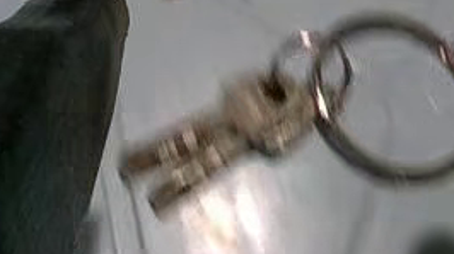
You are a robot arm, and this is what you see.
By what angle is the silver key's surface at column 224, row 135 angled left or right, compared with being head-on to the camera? 7 degrees right
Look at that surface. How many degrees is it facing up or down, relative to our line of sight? 24 degrees up
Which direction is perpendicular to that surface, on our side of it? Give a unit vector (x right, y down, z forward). [0.11, -0.41, -0.91]
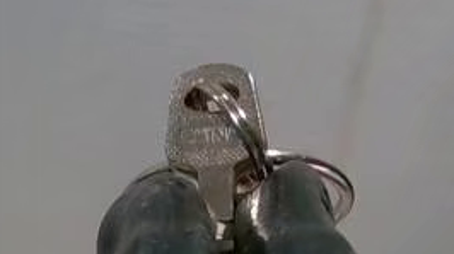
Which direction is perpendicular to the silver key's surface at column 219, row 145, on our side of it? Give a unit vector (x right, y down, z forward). [-0.07, -0.52, -0.85]
